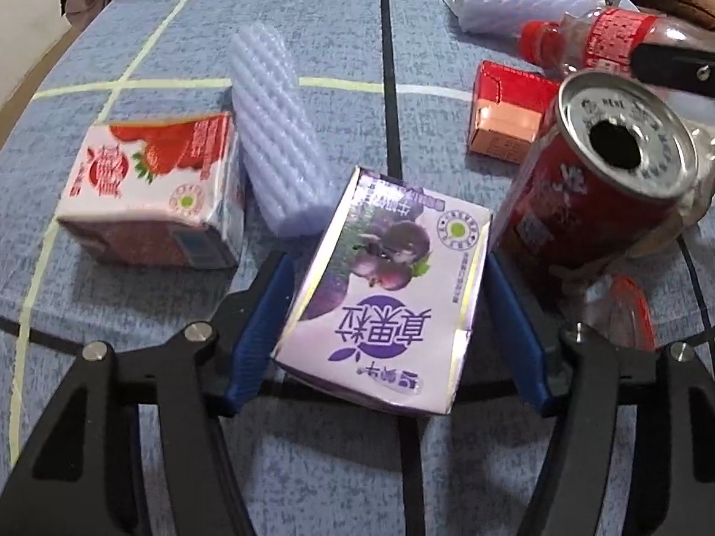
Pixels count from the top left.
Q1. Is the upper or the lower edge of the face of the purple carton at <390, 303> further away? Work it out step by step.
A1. Normal (right, down, forward): [0.08, -0.35, -0.93]
Result: Upper.

